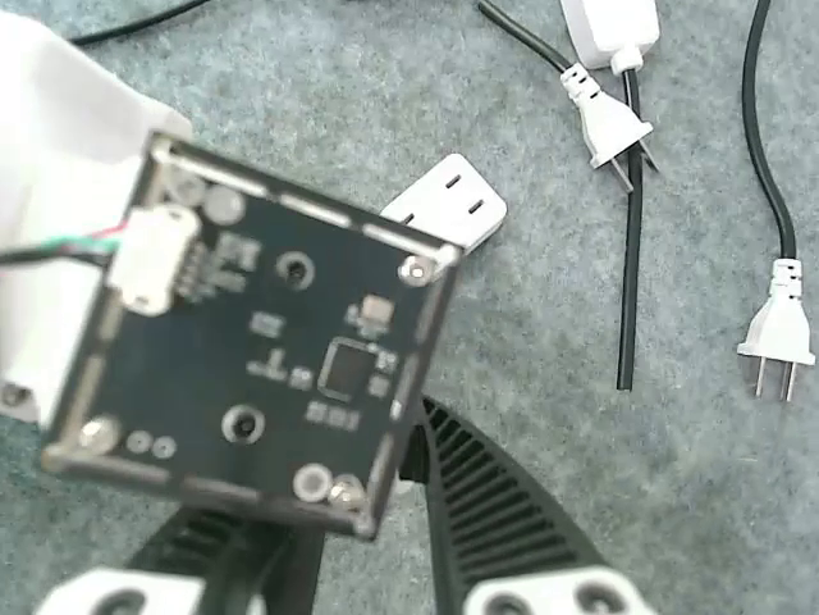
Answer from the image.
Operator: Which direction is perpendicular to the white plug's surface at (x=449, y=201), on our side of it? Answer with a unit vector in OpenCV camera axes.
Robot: [0.06, -0.18, -0.98]
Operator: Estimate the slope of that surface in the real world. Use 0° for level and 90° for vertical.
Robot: 3 degrees
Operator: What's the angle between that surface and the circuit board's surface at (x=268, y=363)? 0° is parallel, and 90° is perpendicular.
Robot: 15 degrees
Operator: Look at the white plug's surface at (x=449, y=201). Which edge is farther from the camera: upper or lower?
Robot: Upper
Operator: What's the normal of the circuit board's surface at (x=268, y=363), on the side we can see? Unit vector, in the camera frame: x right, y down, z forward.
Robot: [0.20, 0.03, -0.98]
